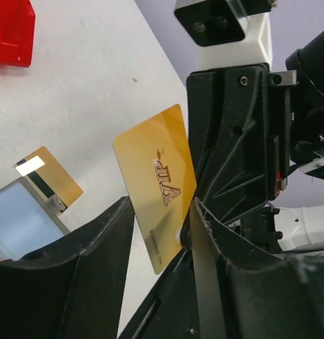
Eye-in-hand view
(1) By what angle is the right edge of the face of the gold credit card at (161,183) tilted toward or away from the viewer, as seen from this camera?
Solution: 47° away from the viewer
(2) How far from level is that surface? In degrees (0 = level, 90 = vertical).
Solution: 25°
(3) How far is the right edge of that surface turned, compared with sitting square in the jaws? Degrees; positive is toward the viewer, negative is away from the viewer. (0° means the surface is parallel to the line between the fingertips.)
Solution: -49
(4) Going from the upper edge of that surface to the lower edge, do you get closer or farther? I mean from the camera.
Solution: farther
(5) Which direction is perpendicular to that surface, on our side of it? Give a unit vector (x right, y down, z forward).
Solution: (0.72, 0.10, -0.69)
